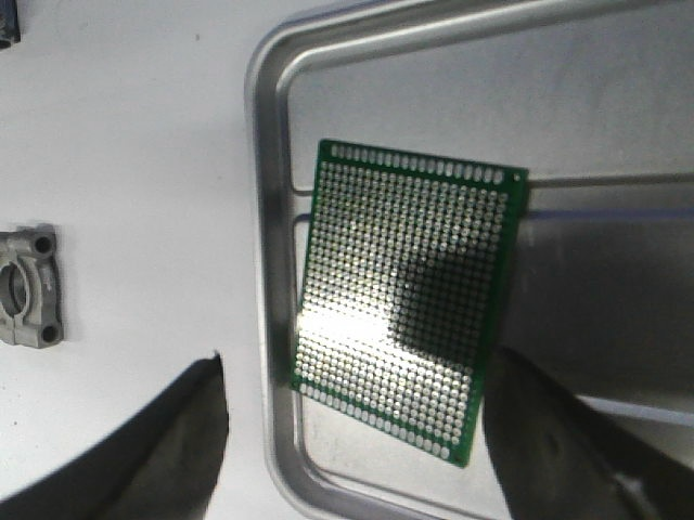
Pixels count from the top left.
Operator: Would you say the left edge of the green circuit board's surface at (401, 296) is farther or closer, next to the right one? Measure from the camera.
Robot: farther
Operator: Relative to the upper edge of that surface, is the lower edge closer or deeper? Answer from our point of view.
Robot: deeper
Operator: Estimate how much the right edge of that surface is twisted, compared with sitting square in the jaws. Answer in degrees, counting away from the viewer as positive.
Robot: -32
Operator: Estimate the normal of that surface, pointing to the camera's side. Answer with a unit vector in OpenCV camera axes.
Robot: (-0.54, 0.12, -0.83)
